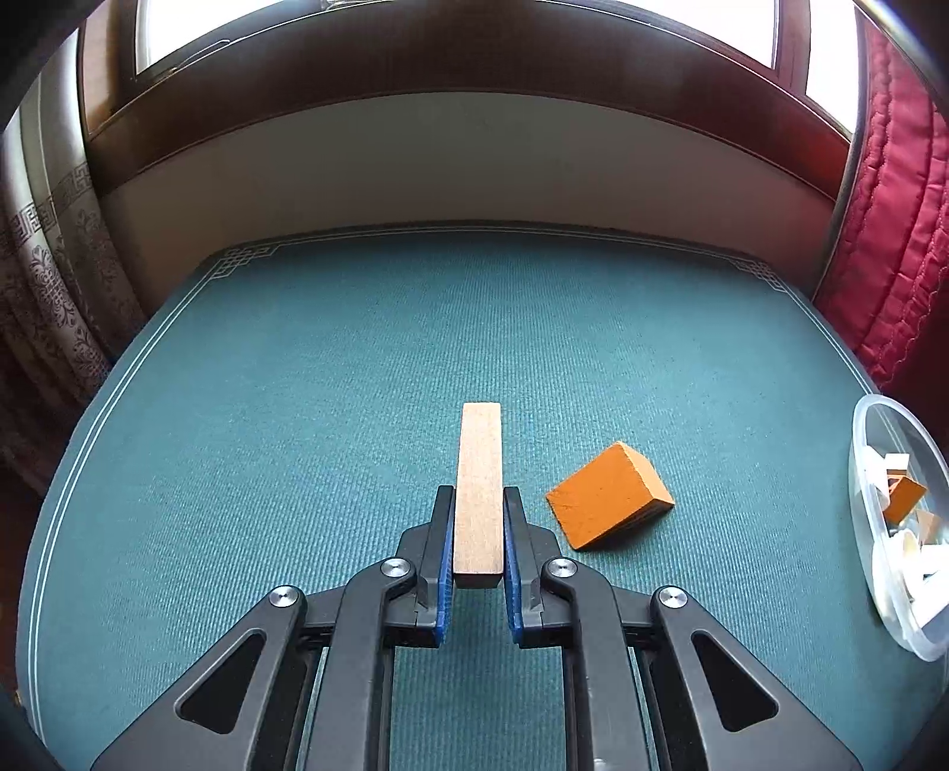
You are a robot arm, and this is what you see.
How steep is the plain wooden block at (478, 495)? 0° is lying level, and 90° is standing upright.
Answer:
1°
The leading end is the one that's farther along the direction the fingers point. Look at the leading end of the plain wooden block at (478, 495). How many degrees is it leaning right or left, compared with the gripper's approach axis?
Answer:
right by 2°
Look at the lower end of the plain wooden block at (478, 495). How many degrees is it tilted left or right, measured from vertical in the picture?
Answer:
left by 2°
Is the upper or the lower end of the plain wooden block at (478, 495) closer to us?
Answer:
lower
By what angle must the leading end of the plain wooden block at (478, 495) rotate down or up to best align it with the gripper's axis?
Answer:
turn it down by 33°
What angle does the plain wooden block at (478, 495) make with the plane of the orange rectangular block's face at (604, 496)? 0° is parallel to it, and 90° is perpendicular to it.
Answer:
11°
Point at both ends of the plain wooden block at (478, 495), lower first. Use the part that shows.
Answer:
(475, 588) and (481, 402)
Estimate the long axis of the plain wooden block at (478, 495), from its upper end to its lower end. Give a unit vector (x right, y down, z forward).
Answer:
(-0.03, 0.71, -0.70)
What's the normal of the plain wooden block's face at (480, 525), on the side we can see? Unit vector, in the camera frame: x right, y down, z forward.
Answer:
(0.08, -0.68, -0.73)
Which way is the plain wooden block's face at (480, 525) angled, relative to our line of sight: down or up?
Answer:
up
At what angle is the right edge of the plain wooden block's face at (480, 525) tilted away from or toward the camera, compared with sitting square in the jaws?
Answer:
away by 4°
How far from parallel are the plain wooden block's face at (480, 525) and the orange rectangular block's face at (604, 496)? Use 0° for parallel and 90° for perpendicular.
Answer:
49°
